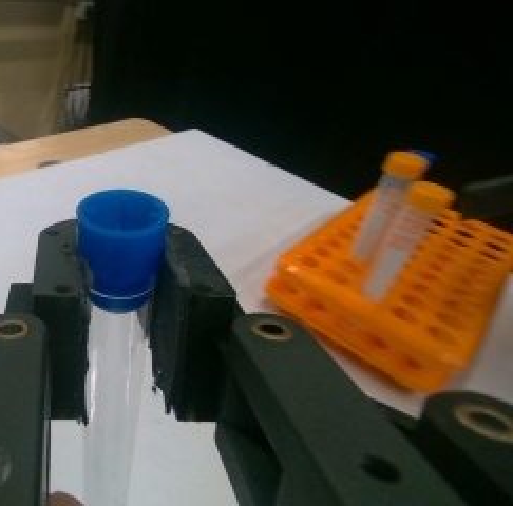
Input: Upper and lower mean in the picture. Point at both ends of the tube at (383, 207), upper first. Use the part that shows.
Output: (413, 151) and (355, 259)
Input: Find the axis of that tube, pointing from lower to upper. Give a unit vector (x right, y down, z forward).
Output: x=0.26, y=-0.79, z=-0.56
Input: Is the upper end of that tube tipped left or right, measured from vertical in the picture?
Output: right
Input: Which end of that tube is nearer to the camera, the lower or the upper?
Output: the upper end
